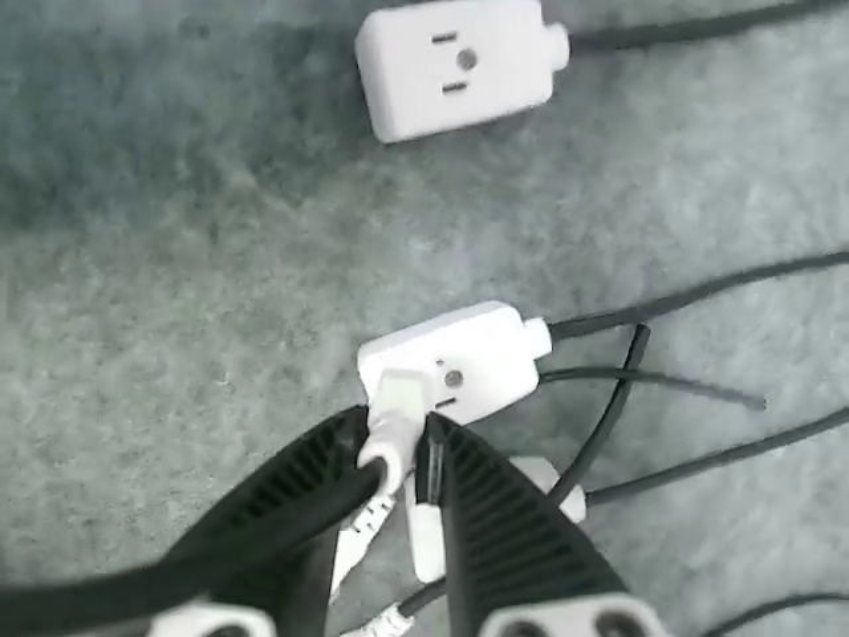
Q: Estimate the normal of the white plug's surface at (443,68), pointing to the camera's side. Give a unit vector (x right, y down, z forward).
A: x=0.21, y=0.16, z=-0.96
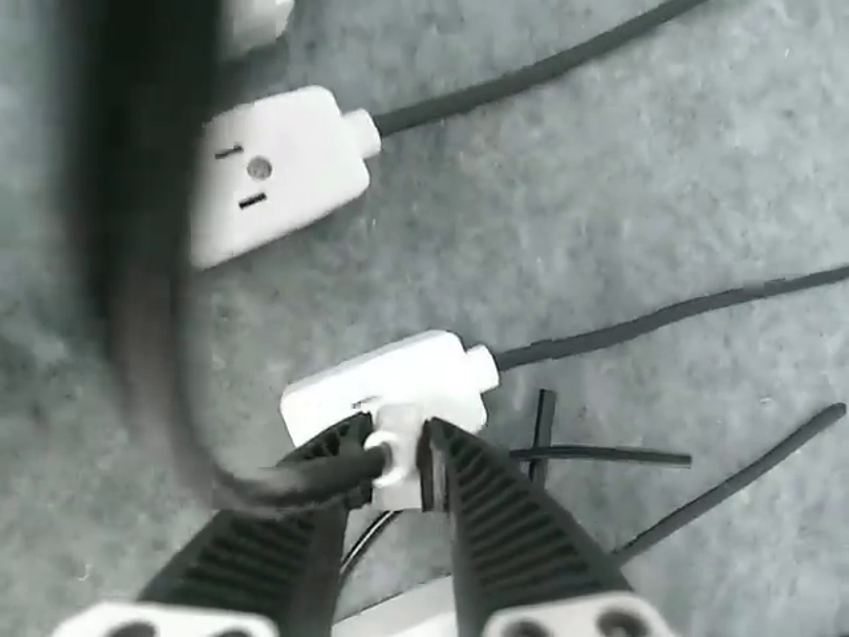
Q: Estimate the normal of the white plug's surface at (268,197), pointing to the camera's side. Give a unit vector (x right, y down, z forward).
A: x=0.27, y=0.00, z=-0.96
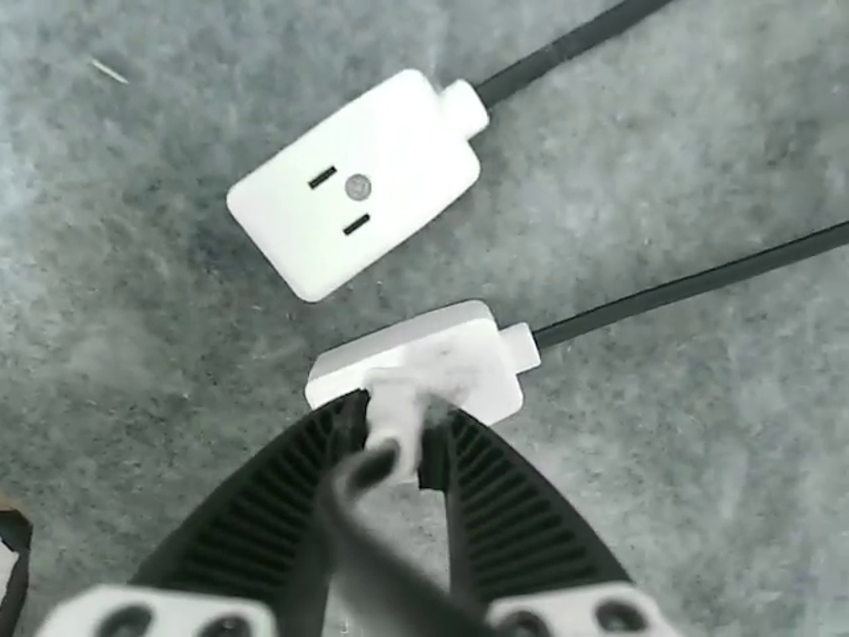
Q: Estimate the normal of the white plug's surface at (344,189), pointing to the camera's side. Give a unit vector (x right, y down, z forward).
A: x=0.10, y=0.25, z=-0.96
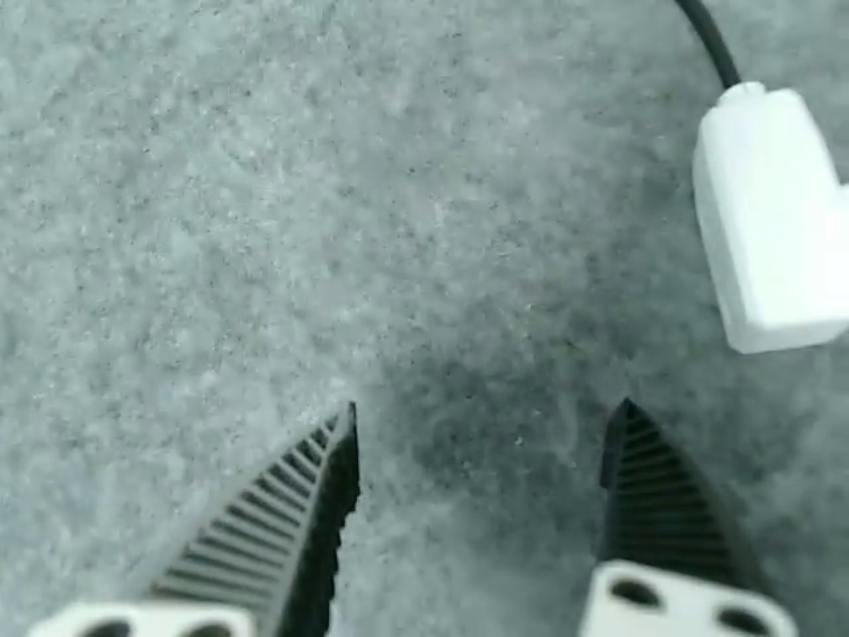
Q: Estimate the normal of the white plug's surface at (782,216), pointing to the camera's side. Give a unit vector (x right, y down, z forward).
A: x=-0.35, y=-0.22, z=-0.91
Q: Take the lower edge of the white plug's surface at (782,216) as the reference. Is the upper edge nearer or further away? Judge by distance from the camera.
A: Further away.
